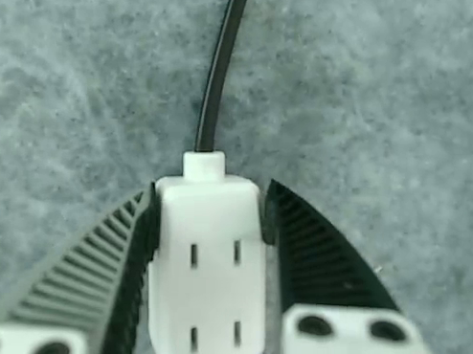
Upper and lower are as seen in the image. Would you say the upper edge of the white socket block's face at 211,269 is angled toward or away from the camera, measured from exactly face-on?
toward the camera
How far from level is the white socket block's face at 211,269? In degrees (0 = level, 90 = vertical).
6 deg
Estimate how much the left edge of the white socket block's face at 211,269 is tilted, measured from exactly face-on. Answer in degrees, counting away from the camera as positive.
-11
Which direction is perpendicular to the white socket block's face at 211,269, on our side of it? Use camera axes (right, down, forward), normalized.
x=0.24, y=0.16, z=-0.96
